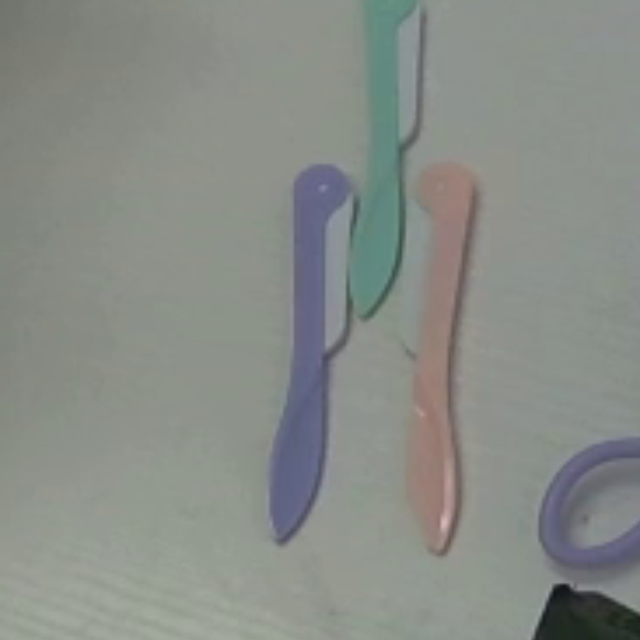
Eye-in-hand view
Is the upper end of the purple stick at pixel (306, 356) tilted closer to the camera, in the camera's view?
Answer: No.
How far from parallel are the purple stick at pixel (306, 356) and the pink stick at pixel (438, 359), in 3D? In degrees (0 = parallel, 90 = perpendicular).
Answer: 3°.
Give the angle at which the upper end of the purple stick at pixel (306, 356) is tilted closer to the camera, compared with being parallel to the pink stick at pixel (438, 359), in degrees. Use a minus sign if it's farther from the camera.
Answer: -1
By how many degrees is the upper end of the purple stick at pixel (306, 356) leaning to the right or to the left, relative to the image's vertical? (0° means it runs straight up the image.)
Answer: To the right by 3°.
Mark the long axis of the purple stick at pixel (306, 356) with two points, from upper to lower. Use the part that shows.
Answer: (315, 165) and (296, 545)
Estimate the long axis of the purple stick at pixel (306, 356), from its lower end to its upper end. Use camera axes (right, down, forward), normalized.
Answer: (0.04, -0.89, 0.44)
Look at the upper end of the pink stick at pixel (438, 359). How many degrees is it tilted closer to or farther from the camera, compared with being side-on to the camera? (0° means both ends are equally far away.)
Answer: Farther from the camera by 24°.
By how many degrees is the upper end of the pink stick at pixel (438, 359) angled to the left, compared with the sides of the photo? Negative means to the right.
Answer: -4
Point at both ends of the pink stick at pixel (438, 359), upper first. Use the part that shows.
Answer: (452, 166) and (424, 550)
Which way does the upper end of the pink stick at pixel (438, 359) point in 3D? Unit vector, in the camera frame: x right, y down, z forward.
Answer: (0.09, -0.90, 0.42)
